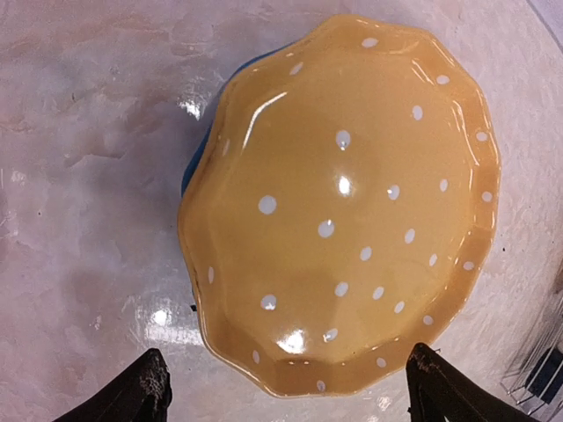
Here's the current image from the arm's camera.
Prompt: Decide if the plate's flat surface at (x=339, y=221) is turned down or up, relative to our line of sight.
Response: down

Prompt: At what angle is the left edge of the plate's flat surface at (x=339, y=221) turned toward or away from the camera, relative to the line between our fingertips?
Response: toward by 23°

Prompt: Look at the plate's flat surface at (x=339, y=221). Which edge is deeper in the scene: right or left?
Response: right

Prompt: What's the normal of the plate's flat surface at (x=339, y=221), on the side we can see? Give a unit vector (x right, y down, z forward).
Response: (0.39, 0.25, -0.89)

